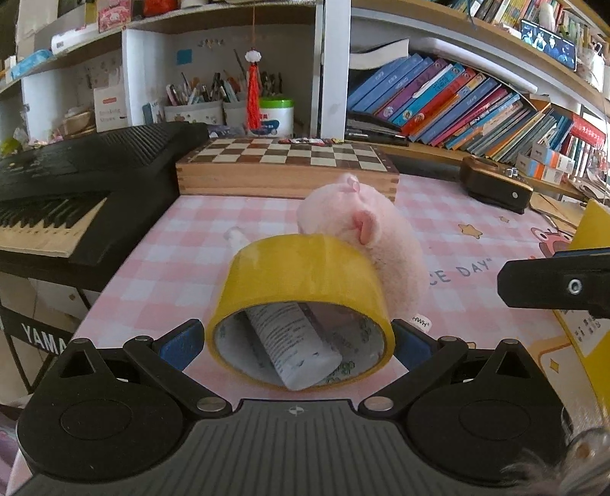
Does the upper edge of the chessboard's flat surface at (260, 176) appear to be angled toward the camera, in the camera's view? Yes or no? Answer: Yes
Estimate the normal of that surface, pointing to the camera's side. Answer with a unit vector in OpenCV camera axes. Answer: (-0.04, 0.48, -0.88)
